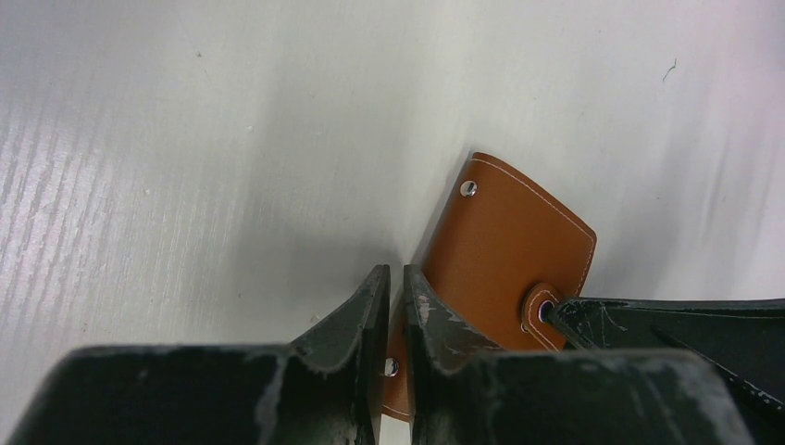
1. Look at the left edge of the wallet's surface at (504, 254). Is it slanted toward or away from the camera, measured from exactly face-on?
Toward.
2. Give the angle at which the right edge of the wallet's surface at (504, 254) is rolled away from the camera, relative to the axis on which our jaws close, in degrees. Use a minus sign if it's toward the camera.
23
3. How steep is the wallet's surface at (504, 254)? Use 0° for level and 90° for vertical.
5°.
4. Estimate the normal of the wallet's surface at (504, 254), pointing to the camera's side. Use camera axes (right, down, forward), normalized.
x=0.38, y=0.06, z=-0.92
